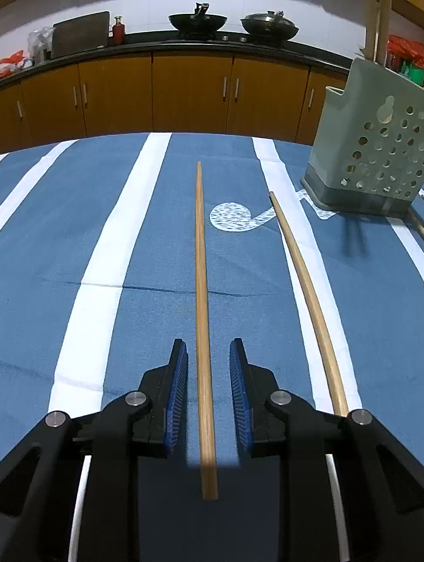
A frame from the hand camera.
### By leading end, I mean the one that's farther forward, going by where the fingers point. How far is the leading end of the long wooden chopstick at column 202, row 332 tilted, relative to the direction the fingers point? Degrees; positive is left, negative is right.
2

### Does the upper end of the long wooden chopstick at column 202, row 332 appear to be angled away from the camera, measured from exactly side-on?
Yes.

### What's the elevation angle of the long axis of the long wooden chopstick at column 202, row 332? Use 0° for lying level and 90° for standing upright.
1°.

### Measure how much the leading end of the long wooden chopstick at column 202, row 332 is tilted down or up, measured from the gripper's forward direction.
Up by 35°.

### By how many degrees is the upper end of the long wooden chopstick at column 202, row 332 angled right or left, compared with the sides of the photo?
Left by 2°.

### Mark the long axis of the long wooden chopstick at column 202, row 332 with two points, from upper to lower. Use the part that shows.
column 198, row 161 and column 209, row 500

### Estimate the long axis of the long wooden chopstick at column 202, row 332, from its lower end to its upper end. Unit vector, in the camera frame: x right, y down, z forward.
(-0.05, -0.78, 0.63)

